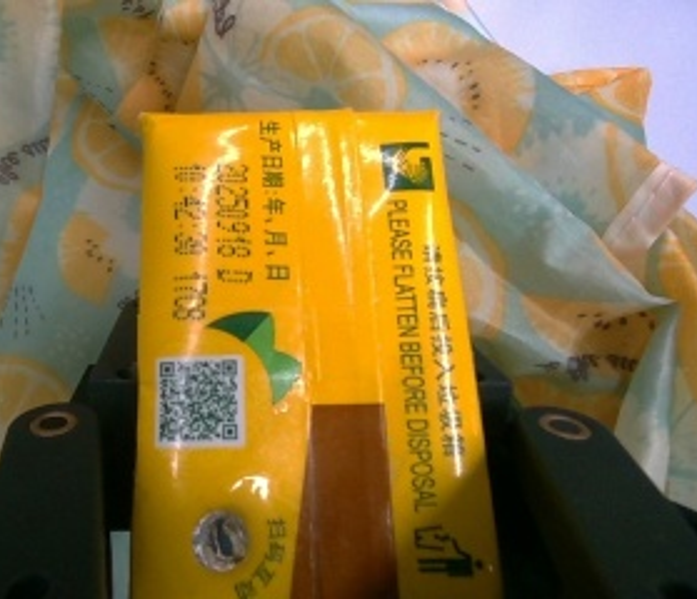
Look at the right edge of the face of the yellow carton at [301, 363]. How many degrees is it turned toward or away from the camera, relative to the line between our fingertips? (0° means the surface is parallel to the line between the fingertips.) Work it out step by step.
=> Normal (right, down, forward): x=0.26, y=-0.30, z=-0.92
Line between the fingertips: x=0.98, y=0.00, z=0.22
Result: 3 degrees away
